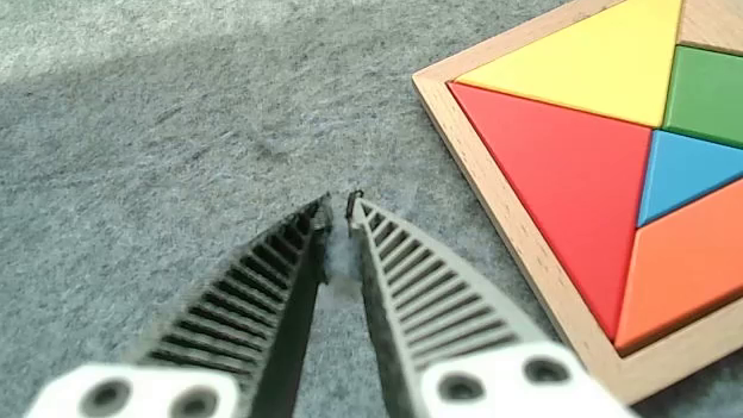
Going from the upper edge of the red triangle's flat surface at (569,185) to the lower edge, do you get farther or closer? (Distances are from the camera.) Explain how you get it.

Normal (right, down, forward): [-0.20, -0.35, -0.92]
Result: closer

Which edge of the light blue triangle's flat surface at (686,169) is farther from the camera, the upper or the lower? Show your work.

Normal (right, down, forward): [-0.19, -0.35, -0.92]
Result: upper

